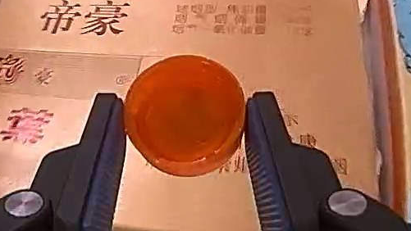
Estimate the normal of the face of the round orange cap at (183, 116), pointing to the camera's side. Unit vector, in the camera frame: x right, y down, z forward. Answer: (-0.10, -0.33, -0.94)
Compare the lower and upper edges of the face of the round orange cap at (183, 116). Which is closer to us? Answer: Lower.
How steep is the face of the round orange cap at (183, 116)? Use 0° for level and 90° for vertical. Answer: 8 degrees.
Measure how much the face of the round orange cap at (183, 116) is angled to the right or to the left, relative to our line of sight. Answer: 8 degrees left.
